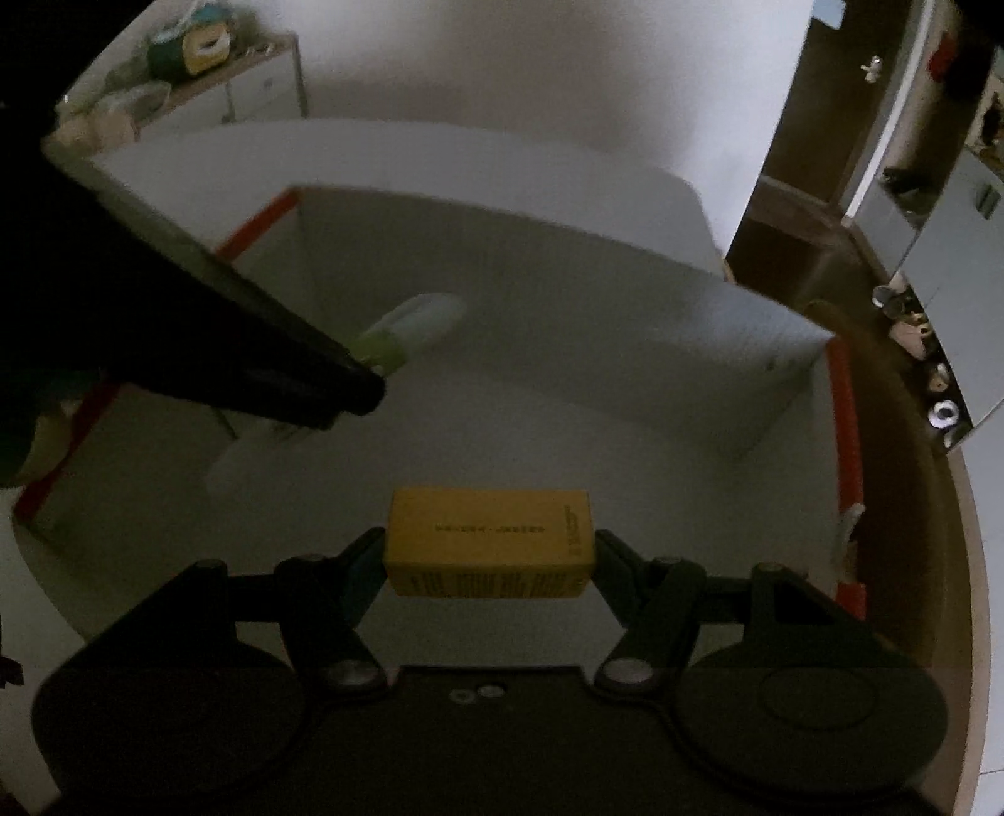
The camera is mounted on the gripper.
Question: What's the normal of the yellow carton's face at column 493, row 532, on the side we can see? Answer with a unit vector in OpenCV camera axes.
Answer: x=0.05, y=-0.70, z=-0.71

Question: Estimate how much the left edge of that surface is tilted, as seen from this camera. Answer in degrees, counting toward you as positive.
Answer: 2

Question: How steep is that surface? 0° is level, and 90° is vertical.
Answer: 9 deg

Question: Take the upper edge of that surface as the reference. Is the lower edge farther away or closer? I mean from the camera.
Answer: closer

